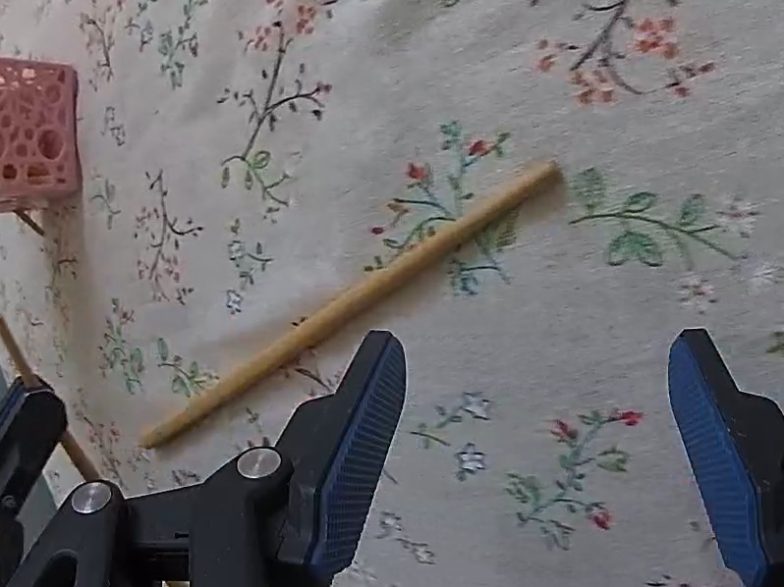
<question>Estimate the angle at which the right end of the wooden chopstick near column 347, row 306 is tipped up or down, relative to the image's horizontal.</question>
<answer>Up by 34 deg.</answer>
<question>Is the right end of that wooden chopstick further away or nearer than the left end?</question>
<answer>Nearer.</answer>
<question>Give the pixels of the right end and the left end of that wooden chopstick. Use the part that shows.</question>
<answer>column 557, row 164 and column 143, row 447</answer>
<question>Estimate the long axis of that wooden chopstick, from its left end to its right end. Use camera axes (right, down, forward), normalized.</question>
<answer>x=0.68, y=-0.45, z=-0.58</answer>
